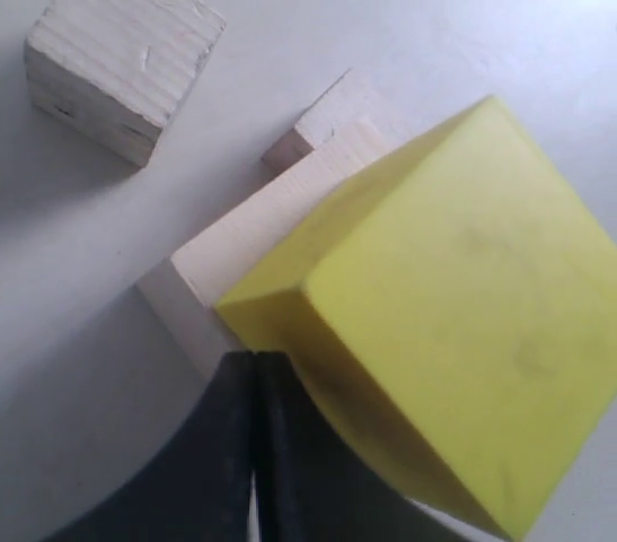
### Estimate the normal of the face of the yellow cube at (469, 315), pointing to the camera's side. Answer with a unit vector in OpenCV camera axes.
[0.39, -0.11, -0.91]

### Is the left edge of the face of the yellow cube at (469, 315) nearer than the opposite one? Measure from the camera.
yes

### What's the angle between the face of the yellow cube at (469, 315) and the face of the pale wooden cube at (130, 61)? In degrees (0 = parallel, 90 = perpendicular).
1°

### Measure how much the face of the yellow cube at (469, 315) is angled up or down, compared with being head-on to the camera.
up by 4°

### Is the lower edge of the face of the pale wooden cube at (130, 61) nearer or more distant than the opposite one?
nearer

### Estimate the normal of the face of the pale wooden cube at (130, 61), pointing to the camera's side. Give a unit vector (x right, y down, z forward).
[0.40, -0.10, -0.91]

